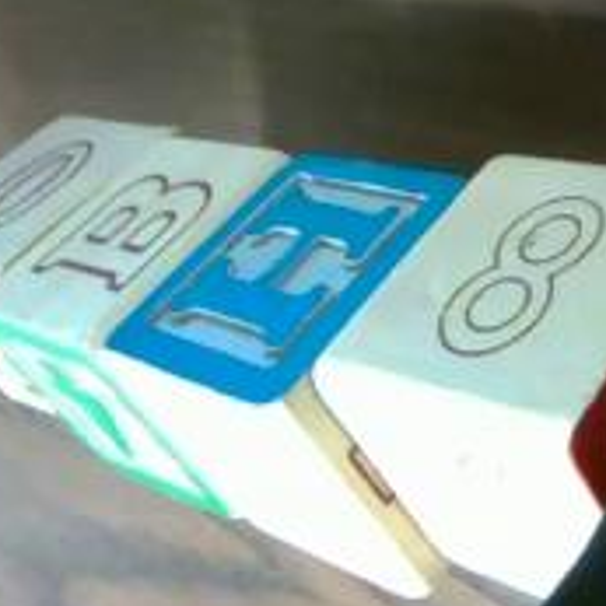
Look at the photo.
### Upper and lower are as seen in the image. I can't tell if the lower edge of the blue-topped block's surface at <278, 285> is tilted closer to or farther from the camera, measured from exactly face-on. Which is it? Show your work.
Normal (right, down, forward): [-0.52, -0.64, -0.57]
Result: closer

